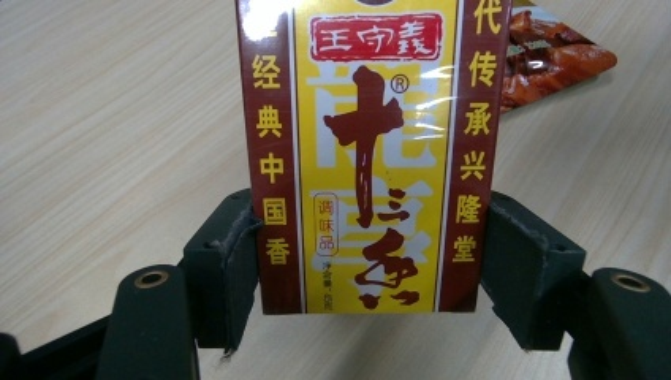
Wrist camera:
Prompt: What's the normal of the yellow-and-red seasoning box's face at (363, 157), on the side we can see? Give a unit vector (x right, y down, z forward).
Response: (-0.02, 0.28, -0.96)

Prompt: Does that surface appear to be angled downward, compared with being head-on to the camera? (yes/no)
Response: yes

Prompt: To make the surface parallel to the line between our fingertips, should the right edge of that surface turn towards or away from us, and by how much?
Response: turn it 1 deg away from us

